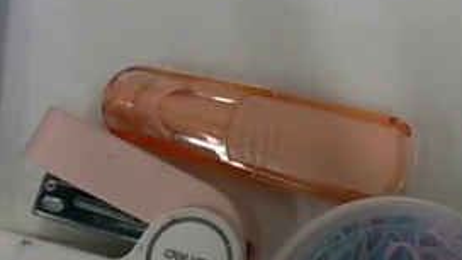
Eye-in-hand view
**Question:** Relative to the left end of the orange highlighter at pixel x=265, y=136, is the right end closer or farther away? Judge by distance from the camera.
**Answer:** Closer

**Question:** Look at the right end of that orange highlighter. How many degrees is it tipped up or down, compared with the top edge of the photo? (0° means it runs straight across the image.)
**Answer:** Down by 14 degrees

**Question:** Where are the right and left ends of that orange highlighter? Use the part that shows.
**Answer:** x=409, y=172 and x=103, y=97

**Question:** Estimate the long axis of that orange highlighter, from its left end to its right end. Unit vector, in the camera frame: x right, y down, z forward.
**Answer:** x=0.93, y=0.21, z=-0.30

